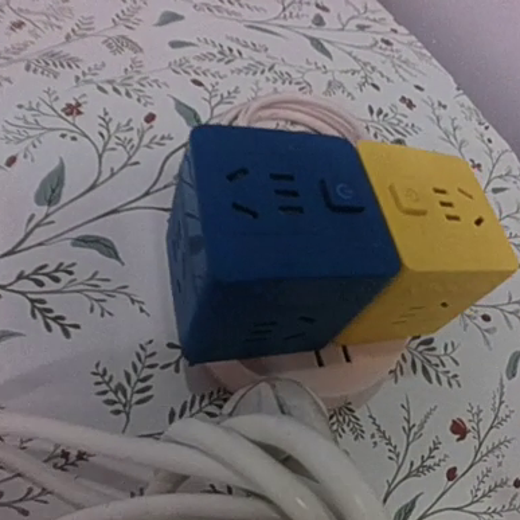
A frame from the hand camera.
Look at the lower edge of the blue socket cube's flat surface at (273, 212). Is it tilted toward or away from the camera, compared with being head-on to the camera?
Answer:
Toward.
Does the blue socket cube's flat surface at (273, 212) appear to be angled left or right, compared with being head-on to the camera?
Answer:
Right.
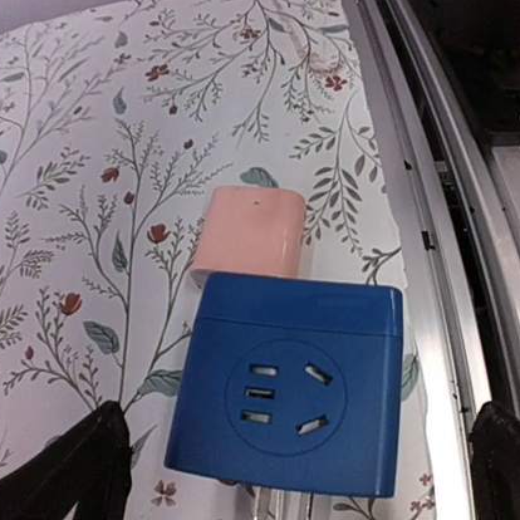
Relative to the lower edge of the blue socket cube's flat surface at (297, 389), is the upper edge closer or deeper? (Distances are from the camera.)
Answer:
Deeper.
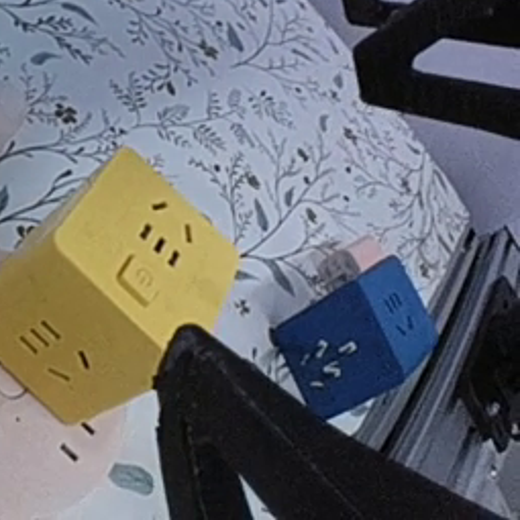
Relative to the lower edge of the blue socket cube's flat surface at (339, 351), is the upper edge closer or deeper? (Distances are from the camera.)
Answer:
Closer.
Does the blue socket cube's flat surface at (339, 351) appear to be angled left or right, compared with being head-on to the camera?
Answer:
Left.
